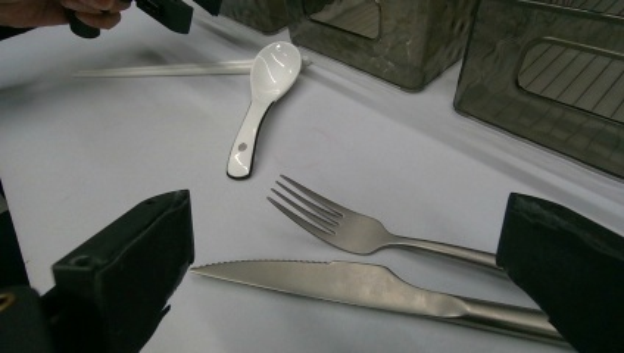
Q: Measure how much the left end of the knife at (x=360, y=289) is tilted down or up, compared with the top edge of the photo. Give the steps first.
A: Ends: left (x=193, y=258); right (x=566, y=327)
Result: 11 degrees up
